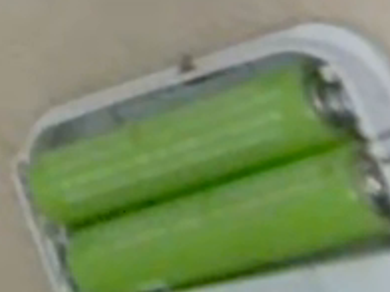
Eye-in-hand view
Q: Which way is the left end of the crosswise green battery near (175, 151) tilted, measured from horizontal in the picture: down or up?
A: down
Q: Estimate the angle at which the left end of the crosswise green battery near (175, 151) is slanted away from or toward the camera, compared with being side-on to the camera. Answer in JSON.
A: {"direction": "away", "degrees": 34}
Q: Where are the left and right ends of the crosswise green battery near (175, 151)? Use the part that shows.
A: (31, 197) and (330, 102)
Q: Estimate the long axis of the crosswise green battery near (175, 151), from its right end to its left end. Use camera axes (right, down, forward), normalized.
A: (-0.78, 0.30, 0.55)
